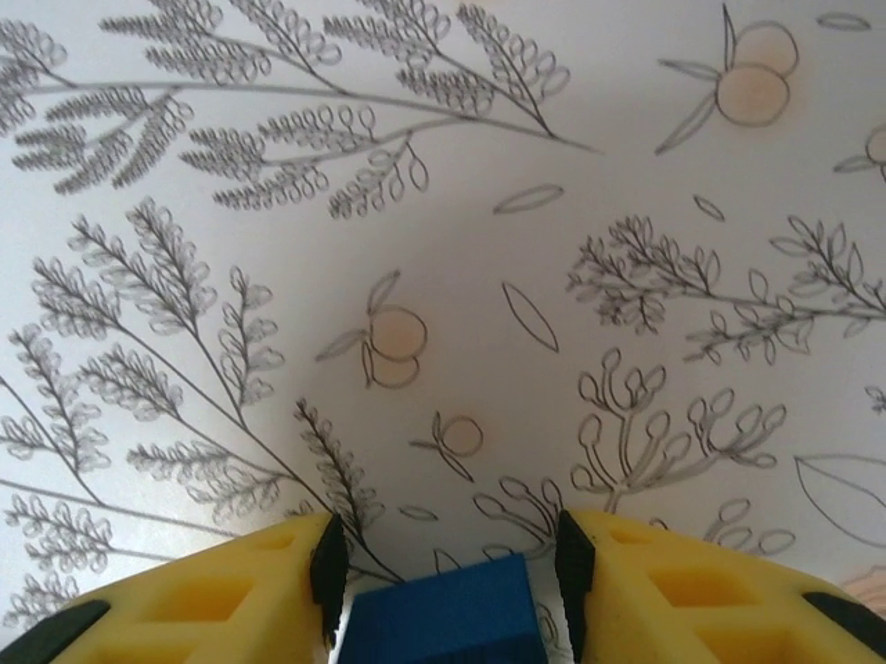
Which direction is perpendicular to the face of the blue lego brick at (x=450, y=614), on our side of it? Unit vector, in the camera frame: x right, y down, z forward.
(-0.27, -0.91, -0.32)
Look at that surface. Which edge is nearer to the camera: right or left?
Right
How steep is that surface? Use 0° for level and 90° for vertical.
80°
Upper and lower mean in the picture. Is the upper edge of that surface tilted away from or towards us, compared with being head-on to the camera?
Away
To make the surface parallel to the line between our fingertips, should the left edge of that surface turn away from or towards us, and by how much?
Turn it 14° towards us
